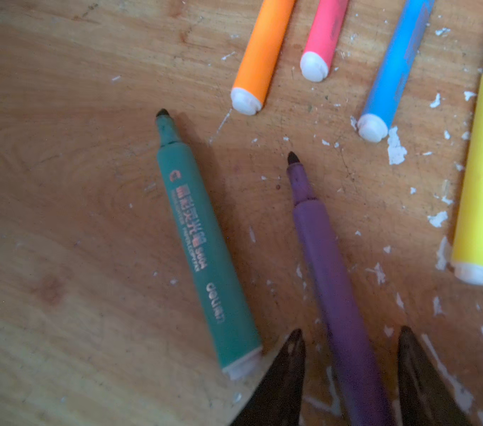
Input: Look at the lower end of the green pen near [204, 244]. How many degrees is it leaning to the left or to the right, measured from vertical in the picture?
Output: To the right by 18 deg
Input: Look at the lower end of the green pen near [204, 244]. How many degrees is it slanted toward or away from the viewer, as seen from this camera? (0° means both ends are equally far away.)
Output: Toward the viewer by 26 deg
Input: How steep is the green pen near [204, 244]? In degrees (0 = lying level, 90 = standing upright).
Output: 1 deg
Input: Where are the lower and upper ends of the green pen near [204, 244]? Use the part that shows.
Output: [246, 375] and [161, 109]
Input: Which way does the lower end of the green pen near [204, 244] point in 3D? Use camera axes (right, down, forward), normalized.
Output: x=0.32, y=0.85, z=-0.41
